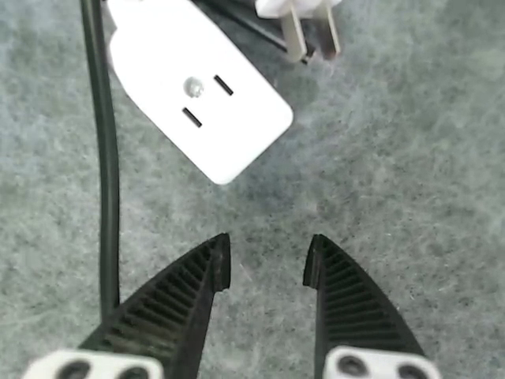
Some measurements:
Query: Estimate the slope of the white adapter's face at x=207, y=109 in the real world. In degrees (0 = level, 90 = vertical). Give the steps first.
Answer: Normal (right, down, forward): (0.01, 0.22, -0.97)
Up: (0.04, 0.25, -0.97)
Result: 3 degrees.
